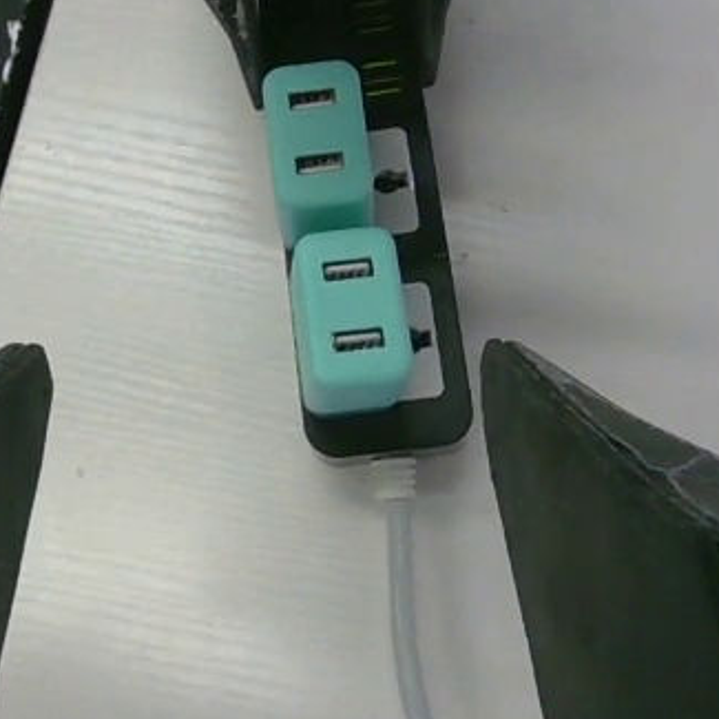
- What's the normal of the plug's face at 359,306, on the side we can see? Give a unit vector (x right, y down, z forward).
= [0.02, -0.21, -0.98]
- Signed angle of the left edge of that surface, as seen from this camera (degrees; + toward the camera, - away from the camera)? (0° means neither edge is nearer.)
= 1
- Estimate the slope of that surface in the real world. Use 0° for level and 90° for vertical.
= 4 degrees.
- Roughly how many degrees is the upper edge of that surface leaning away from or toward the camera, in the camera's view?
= Away from the camera by 15 degrees.
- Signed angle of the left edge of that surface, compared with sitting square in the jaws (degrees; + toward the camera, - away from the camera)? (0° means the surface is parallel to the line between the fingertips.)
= -4
